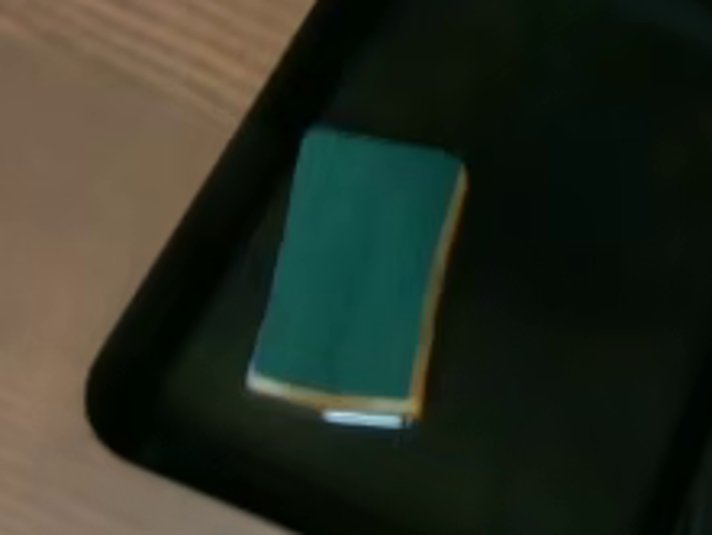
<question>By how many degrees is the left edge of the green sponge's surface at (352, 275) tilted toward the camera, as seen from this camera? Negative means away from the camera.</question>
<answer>-6</answer>
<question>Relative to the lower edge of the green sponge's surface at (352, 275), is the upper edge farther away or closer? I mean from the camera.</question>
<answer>farther away</answer>
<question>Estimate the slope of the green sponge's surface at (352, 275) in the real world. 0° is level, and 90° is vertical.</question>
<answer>3 degrees</answer>
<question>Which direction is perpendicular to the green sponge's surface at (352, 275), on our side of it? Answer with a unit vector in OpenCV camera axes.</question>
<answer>[-0.10, -0.28, -0.96]</answer>
